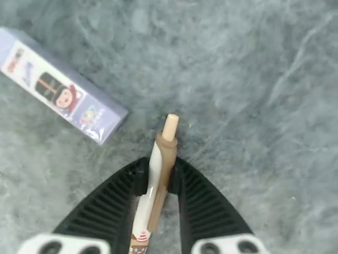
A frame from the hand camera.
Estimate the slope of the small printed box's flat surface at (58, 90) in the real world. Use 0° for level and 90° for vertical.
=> 2°
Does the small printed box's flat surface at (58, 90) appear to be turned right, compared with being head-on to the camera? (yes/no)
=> no
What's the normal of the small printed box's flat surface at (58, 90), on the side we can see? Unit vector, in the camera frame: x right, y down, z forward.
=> x=-0.07, y=0.25, z=-0.97
